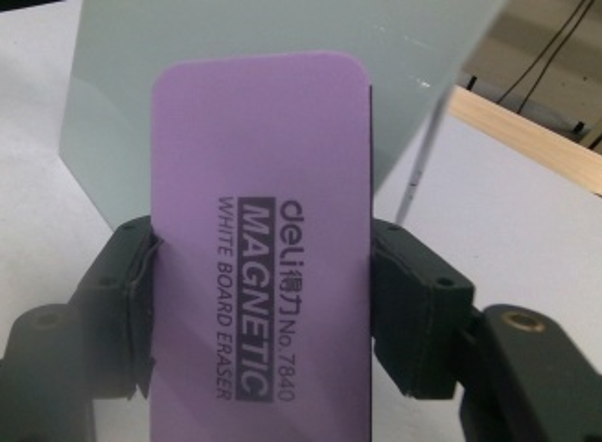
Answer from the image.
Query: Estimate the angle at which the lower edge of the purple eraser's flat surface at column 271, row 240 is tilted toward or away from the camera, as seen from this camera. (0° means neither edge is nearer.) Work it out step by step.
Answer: Normal (right, down, forward): [0.01, -0.08, -1.00]
Result: 2 degrees toward
